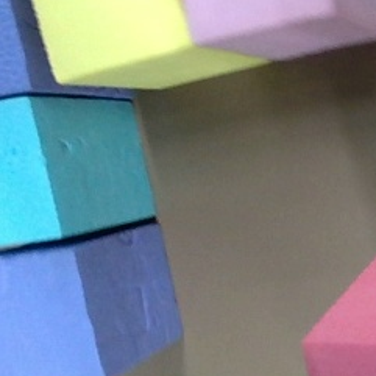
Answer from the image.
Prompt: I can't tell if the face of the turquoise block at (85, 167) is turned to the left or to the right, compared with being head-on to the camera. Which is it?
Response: To the right.

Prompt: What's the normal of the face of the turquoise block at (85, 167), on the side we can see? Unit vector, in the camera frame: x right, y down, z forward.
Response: x=0.82, y=-0.15, z=-0.56

